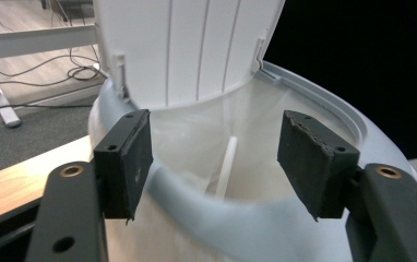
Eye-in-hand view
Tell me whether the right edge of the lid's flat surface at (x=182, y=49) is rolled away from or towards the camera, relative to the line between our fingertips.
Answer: away from the camera
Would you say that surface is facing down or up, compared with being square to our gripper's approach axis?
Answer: down
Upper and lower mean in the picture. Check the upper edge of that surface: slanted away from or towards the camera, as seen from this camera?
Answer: towards the camera
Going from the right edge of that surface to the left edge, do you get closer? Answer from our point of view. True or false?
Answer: true
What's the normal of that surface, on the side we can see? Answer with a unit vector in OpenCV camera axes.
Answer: [0.61, 0.55, -0.58]
